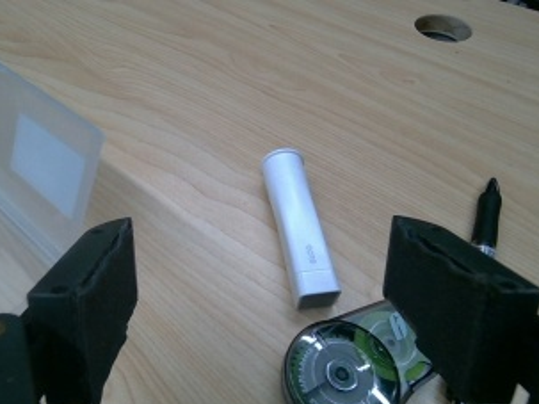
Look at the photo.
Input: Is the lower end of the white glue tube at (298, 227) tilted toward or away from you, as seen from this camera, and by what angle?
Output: Toward me by 32°
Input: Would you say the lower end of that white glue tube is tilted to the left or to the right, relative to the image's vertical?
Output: To the right
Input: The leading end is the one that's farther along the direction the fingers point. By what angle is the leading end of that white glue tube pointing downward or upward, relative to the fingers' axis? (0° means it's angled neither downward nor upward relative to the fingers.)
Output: Upward by 37°
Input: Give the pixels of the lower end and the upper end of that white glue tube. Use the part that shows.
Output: (319, 306) and (278, 149)
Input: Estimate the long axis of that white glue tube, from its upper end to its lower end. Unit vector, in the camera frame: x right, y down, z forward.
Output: [0.18, 0.80, -0.57]
